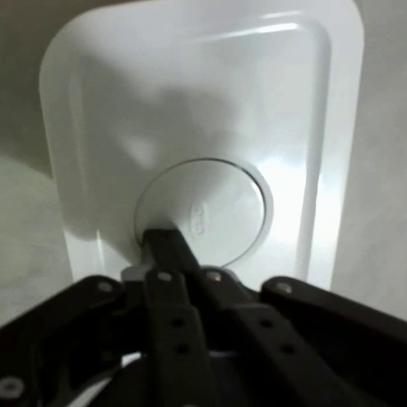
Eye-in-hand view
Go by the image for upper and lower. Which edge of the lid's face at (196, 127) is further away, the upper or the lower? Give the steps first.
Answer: Normal (right, down, forward): x=0.21, y=0.42, z=-0.88
Result: Lower.
